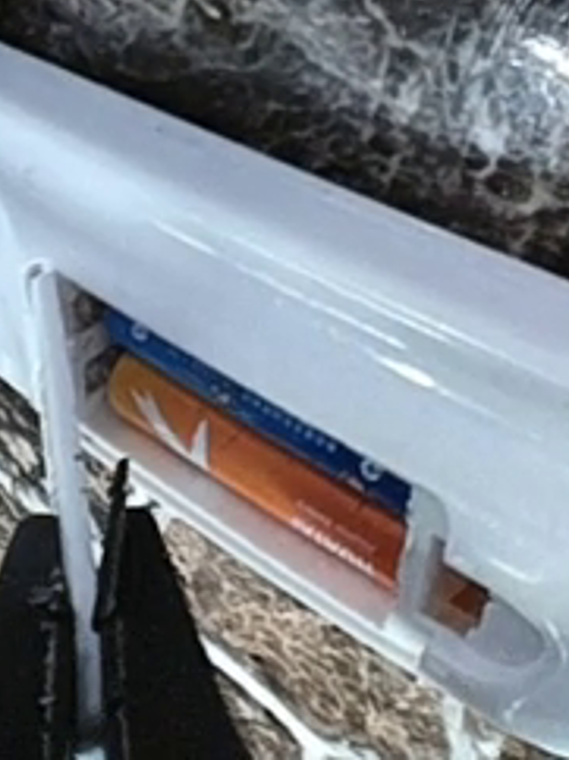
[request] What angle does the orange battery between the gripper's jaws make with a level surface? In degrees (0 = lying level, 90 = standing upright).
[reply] 1 degree
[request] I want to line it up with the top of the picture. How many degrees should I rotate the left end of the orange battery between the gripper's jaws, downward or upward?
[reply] Turn it downward by 33 degrees
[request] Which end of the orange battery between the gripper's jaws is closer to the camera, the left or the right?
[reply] The right end
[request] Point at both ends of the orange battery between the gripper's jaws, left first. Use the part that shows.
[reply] (110, 372) and (407, 562)
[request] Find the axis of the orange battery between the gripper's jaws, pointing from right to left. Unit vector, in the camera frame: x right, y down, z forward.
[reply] x=-0.79, y=-0.47, z=0.40
